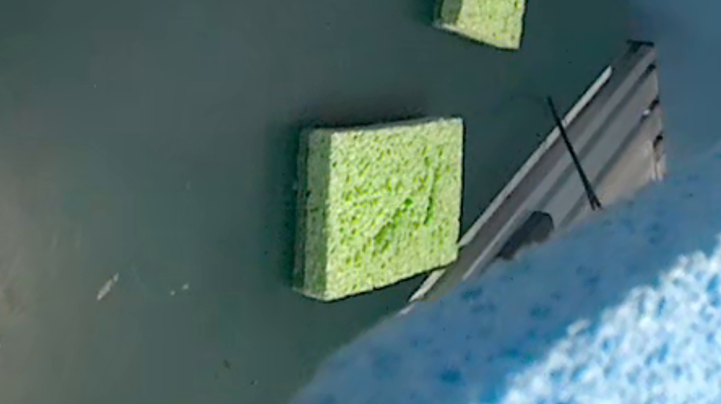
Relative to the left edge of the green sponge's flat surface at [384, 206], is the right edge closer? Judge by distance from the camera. no
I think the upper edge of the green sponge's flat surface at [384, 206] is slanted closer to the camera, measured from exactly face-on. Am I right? yes
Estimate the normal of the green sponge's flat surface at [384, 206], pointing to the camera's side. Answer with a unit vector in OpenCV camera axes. [0.80, 0.13, -0.58]
